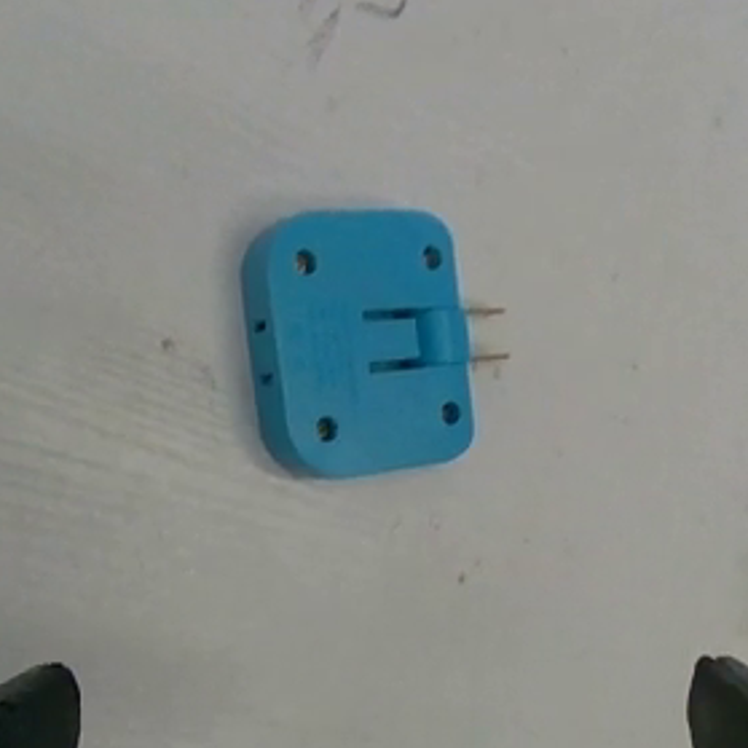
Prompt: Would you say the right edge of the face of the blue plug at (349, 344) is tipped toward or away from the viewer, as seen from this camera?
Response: Away.

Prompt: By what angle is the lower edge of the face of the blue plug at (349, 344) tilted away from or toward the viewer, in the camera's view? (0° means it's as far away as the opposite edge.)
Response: Toward by 7 deg.

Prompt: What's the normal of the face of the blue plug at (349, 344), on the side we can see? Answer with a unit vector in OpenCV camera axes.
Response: (0.48, -0.09, -0.87)

